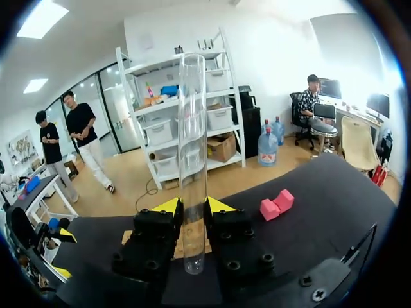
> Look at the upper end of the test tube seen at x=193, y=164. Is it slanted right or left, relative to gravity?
right
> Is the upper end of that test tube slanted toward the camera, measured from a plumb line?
no
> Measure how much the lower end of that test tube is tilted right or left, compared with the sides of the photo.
1° right
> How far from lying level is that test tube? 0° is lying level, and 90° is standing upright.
63°
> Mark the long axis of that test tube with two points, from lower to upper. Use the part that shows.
x=195, y=274 and x=193, y=53
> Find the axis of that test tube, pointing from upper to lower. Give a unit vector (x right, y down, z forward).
[0.01, 1.00, 0.04]
